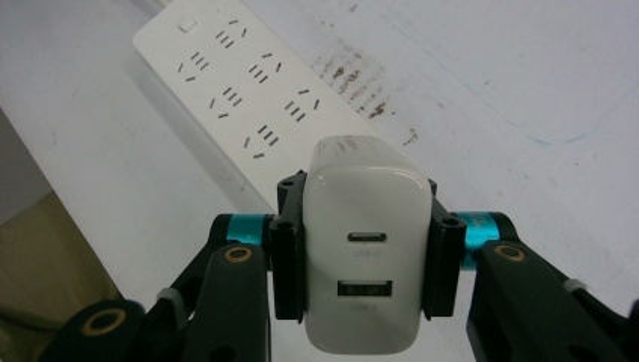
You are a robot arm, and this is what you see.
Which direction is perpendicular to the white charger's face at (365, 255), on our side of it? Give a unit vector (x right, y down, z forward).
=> (-0.01, 0.26, -0.97)
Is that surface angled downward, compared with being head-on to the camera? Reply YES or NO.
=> YES
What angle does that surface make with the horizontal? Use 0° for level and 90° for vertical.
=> 28 deg
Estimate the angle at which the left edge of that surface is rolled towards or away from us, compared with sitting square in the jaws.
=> away by 1 deg
